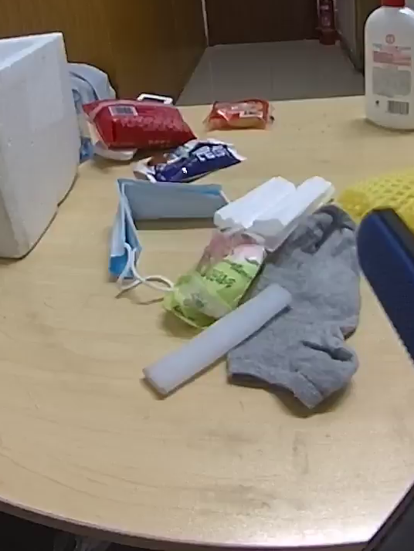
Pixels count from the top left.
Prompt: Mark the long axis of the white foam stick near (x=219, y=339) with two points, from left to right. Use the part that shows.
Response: (x=149, y=386) and (x=286, y=288)

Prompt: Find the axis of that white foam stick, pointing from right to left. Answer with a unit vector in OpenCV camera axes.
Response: (-0.75, 0.51, -0.42)

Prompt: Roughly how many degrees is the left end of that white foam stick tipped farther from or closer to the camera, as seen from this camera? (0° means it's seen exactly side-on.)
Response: 22° closer

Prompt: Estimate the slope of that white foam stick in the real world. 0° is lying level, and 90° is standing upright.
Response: 3°

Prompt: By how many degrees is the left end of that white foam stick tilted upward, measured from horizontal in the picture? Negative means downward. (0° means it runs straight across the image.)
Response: -36

